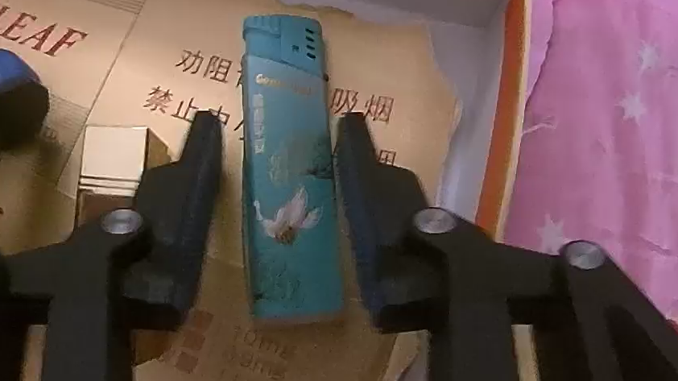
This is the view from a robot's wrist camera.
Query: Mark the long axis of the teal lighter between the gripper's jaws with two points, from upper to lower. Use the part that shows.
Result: (281,14) and (293,322)
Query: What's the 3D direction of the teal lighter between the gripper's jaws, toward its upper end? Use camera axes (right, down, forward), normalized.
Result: x=-0.08, y=-0.98, z=0.20
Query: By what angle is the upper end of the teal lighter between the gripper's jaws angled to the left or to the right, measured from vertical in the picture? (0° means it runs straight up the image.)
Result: 2 degrees to the left.
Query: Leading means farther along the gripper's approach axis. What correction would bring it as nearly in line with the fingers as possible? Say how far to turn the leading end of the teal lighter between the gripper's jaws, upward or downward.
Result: Turn it 41 degrees downward.
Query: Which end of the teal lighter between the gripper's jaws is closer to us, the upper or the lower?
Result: The lower end.
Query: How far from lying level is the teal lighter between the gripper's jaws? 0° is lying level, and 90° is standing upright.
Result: 2 degrees.
